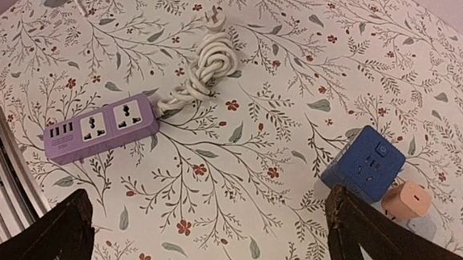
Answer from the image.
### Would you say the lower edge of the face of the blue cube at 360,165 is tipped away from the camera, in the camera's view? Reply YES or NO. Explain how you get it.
Normal (right, down, forward): [-0.04, -0.36, -0.93]
Result: NO

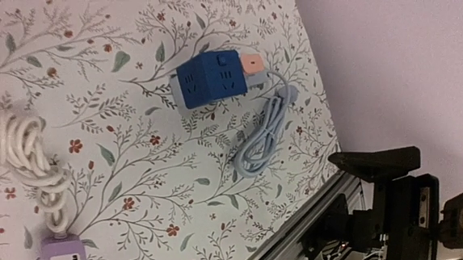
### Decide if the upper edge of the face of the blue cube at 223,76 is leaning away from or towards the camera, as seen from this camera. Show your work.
Normal (right, down, forward): [0.62, -0.09, -0.78]
Result: Away.

